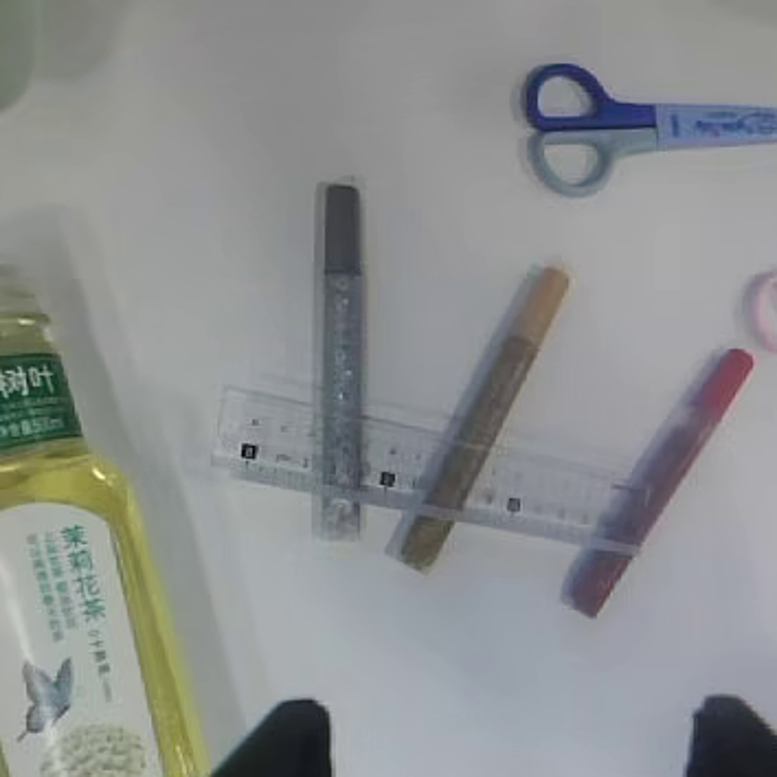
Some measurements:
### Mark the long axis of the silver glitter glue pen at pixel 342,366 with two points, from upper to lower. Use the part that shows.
343,185 and 340,538

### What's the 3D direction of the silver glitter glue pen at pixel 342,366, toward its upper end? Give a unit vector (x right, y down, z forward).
x=0.01, y=-0.99, z=0.15

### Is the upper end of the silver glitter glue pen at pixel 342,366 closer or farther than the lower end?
farther

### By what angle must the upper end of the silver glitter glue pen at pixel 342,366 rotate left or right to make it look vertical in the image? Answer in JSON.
{"turn": "none", "degrees": 0}

